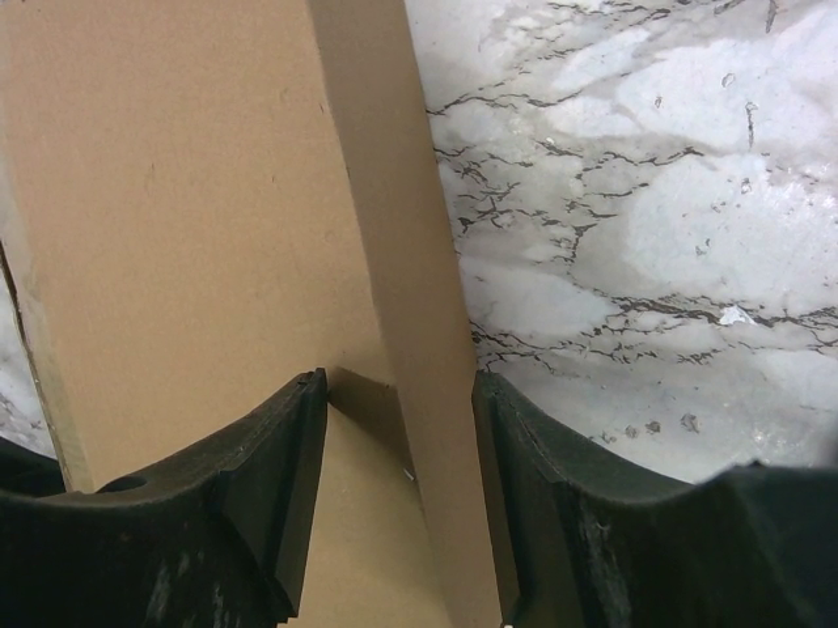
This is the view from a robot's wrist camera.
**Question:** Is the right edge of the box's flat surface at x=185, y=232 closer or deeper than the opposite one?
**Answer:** Closer.

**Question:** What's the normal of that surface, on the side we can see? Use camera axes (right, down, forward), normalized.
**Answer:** x=-0.48, y=0.16, z=-0.87

